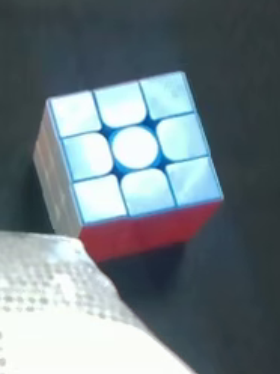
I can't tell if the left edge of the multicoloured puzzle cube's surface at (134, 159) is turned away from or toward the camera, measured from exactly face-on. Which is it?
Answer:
Toward the camera.
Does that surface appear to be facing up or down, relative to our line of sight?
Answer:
Up.
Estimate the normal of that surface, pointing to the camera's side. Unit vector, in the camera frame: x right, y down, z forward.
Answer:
(0.18, -0.33, -0.93)
